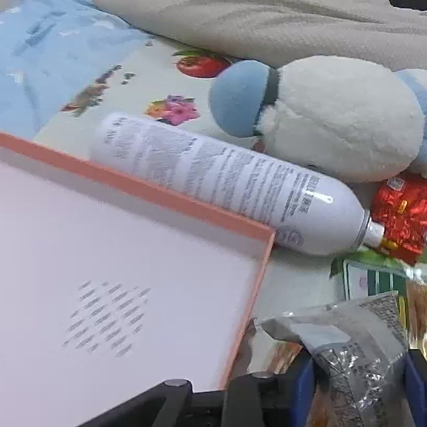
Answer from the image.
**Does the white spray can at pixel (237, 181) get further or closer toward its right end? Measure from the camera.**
closer

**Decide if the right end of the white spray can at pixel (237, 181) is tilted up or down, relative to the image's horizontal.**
down

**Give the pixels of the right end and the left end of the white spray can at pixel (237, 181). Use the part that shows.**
(380, 242) and (96, 125)

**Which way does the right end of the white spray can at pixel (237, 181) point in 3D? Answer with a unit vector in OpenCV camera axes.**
(0.90, 0.38, -0.20)

